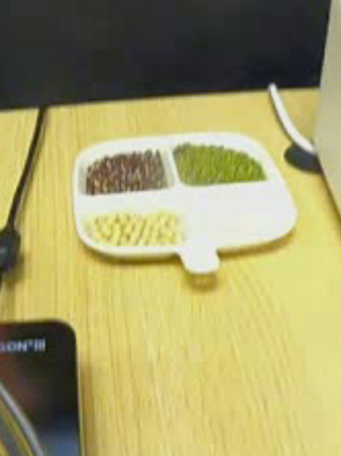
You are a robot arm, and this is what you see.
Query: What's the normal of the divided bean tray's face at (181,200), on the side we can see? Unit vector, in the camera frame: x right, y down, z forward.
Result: (-0.07, -0.78, -0.62)
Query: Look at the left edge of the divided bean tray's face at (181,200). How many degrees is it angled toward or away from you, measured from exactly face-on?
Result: 6° away
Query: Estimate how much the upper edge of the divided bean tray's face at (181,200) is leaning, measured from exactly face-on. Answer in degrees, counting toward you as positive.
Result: -54
